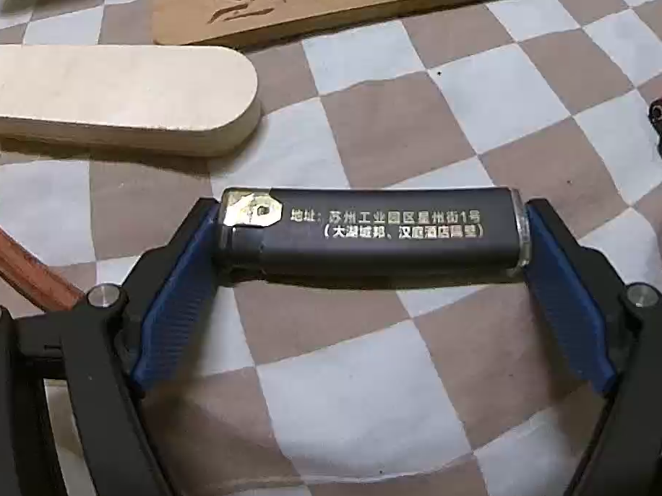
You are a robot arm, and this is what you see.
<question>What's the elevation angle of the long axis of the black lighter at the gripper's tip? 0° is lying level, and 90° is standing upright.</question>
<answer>3°.</answer>
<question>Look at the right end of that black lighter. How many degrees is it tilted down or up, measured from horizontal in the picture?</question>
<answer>0°.</answer>
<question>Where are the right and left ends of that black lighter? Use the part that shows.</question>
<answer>(529, 229) and (217, 230)</answer>
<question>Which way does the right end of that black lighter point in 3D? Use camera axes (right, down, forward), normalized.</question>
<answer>[1.00, 0.01, -0.07]</answer>
